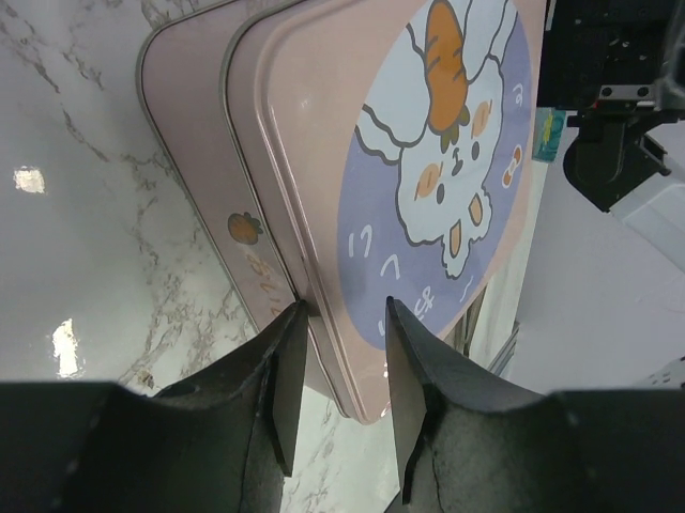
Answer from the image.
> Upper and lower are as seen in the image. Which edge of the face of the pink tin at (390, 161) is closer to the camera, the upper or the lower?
The upper edge
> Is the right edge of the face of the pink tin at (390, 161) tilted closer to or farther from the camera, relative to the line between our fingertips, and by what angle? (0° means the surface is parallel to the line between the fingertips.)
Farther from the camera by 50 degrees
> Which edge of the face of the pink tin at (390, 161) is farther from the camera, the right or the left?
The right edge
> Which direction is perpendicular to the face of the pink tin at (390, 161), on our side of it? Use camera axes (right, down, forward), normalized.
x=0.76, y=0.28, z=-0.58
